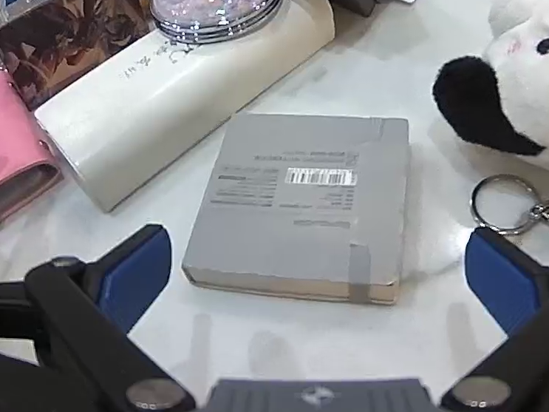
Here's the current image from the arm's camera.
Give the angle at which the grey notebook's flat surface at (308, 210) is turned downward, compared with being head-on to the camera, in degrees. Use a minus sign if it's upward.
-34
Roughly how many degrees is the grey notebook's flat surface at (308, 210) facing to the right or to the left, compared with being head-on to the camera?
left by 11 deg
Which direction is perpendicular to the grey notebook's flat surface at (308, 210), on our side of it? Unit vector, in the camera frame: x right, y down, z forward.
x=-0.20, y=-0.56, z=-0.80
